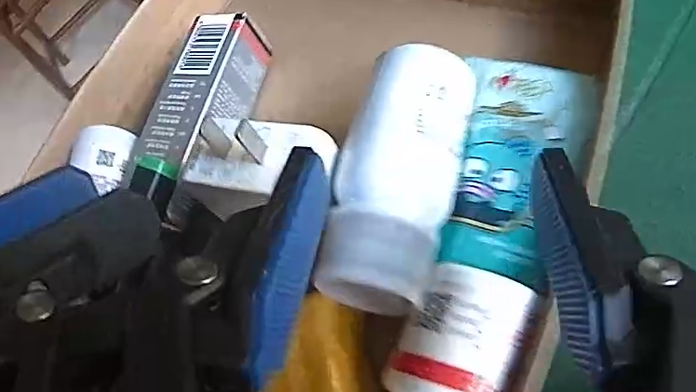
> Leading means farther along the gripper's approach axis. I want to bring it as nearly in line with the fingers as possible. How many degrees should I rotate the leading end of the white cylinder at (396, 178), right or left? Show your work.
Ends: upper (434, 46); lower (358, 309)
Axis, lower to upper (right, down, forward): [0.29, -0.89, 0.35]
Fingers: [0.12, -0.54, 0.83]
Result: Turn it 15 degrees left
